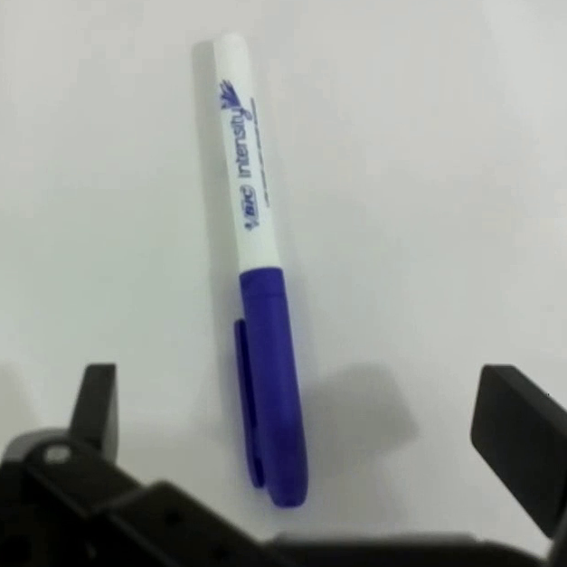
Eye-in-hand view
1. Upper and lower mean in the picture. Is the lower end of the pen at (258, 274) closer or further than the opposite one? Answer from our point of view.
Closer.
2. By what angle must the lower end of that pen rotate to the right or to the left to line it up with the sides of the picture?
Turn it left by 6 degrees.
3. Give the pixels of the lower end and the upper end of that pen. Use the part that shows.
(284, 506) and (231, 34)
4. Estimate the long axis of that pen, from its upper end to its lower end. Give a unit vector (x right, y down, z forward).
x=0.12, y=0.98, z=-0.16
